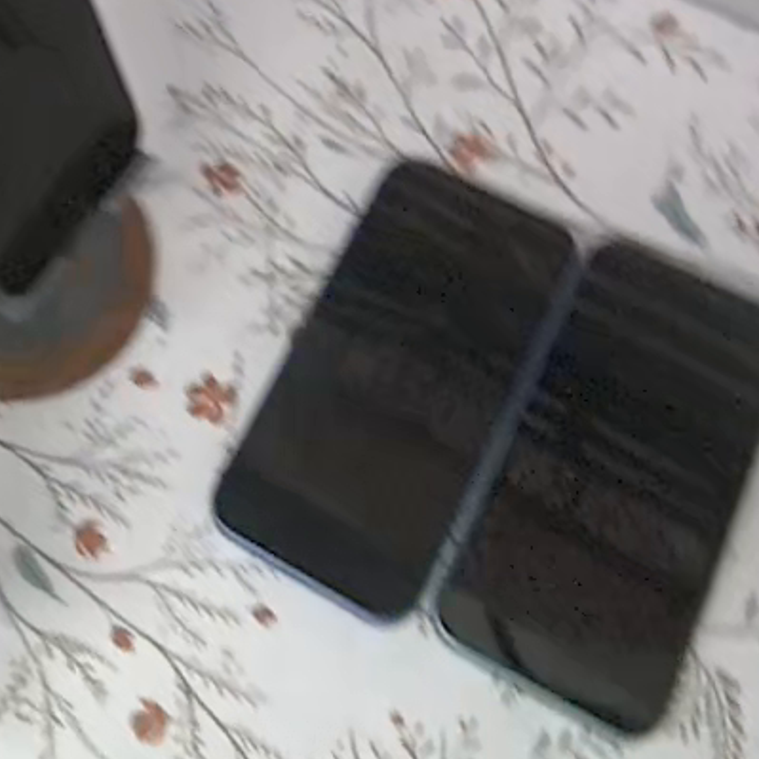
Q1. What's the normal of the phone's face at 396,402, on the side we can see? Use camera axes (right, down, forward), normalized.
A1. (0.17, -0.38, -0.91)

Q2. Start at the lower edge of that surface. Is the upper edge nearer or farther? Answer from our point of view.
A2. Farther

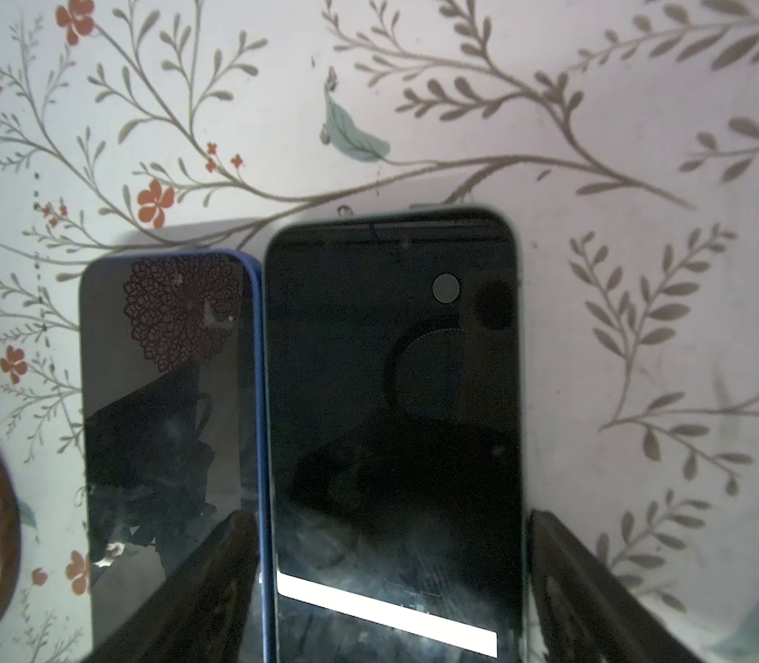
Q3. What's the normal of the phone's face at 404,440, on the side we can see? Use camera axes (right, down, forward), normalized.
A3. (-0.30, 0.06, -0.95)

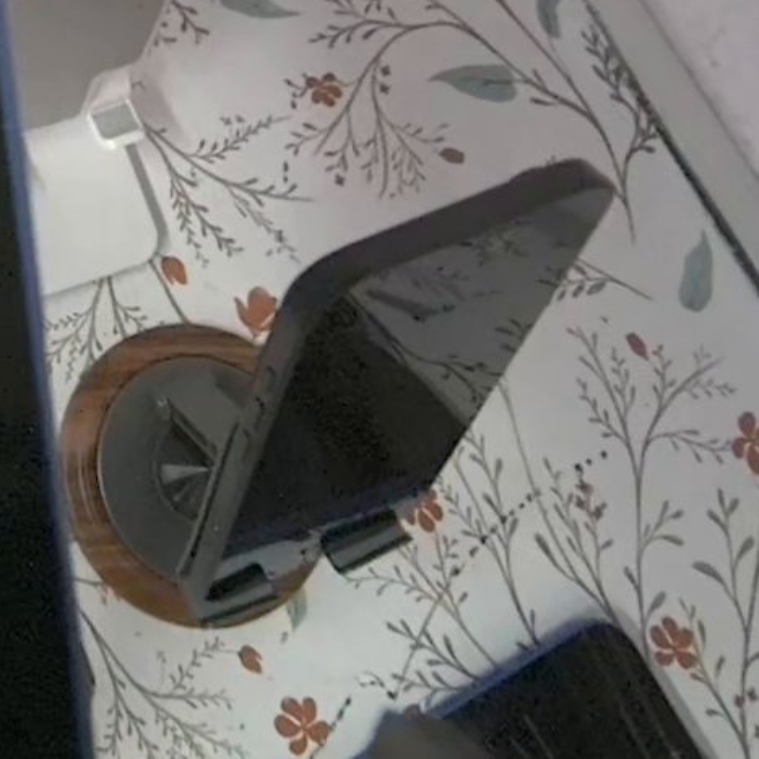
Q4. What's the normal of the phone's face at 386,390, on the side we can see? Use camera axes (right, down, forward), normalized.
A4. (0.54, 0.78, -0.32)

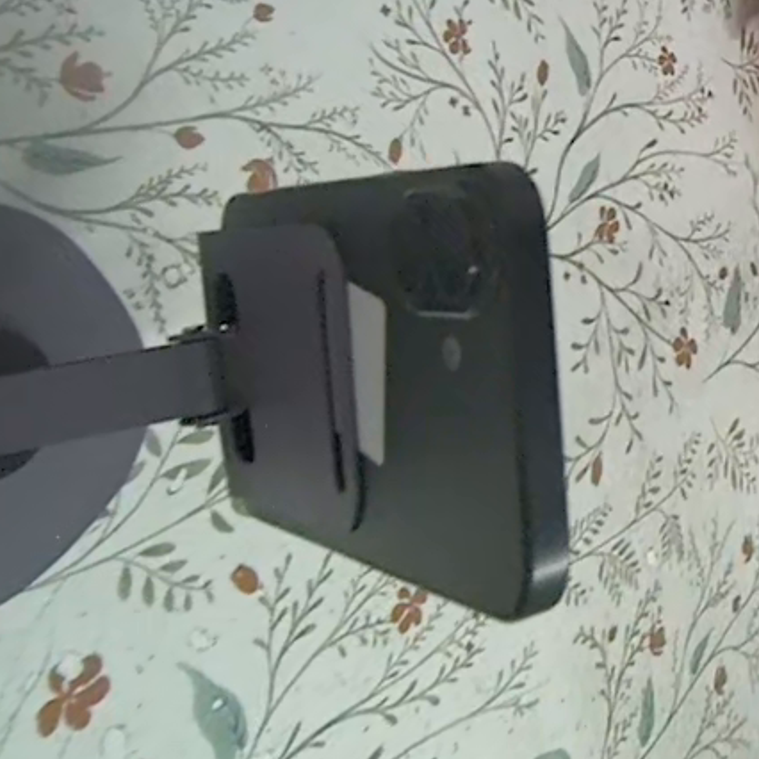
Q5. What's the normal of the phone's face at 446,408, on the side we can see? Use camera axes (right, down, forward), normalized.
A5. (-0.91, 0.18, -0.37)

